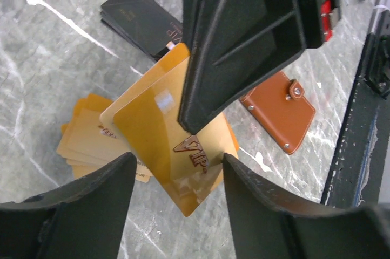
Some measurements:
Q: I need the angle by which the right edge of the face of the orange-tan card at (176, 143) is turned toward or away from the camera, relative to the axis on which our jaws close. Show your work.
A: Normal (right, down, forward): [0.60, 0.23, -0.77]
Line between the fingertips: [1.00, 0.01, 0.03]
Result: 35° away.
